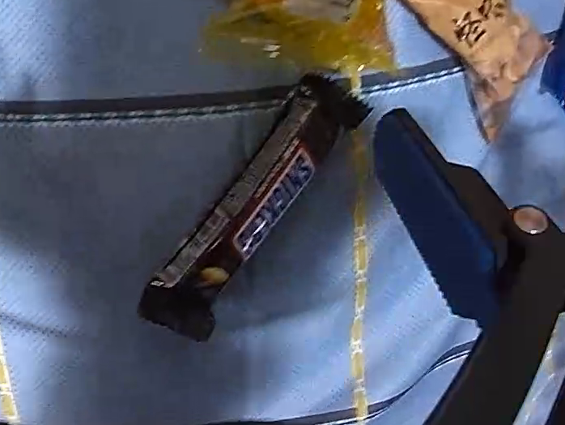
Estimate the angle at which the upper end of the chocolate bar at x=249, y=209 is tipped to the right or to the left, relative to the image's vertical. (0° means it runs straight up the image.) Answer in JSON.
{"direction": "right", "degrees": 38}
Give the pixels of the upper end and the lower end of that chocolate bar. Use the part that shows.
x=337, y=84 and x=152, y=324
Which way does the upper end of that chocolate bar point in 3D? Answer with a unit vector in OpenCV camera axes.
(0.58, -0.81, 0.01)
